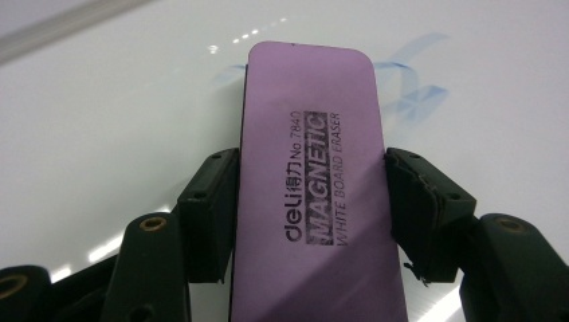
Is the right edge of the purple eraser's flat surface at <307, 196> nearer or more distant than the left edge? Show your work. Normal (right, down, forward): x=0.11, y=-0.37, z=-0.92
Result: More distant.
